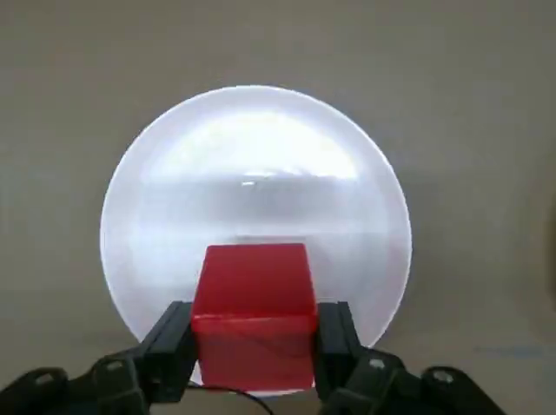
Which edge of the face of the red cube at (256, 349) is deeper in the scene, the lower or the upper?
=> lower
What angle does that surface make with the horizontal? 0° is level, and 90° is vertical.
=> 20 deg
